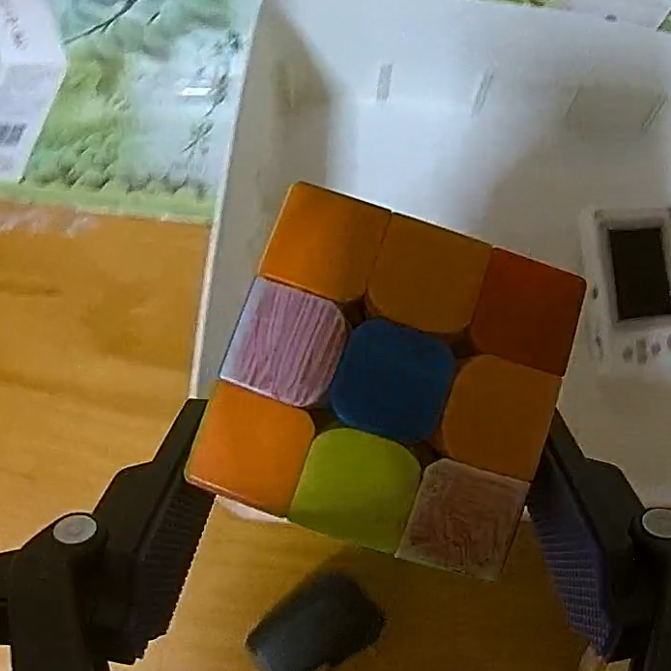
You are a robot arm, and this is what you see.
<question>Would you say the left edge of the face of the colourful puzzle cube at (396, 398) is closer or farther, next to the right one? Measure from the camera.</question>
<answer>Closer.</answer>
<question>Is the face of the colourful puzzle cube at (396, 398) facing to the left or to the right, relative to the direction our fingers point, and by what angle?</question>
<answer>Right by 10 degrees.</answer>
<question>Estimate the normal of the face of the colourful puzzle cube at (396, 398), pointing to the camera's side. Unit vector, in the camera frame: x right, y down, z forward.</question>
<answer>(0.12, -0.08, -0.99)</answer>
